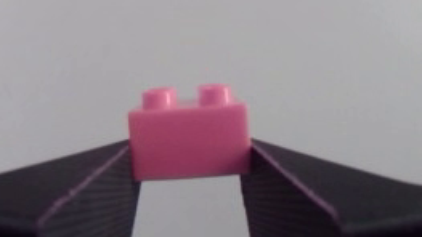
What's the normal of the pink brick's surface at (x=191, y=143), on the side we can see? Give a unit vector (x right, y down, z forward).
[0.05, 0.14, -0.99]

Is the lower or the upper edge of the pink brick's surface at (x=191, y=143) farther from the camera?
The lower edge.

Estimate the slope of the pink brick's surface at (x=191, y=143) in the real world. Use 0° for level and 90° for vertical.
10°.

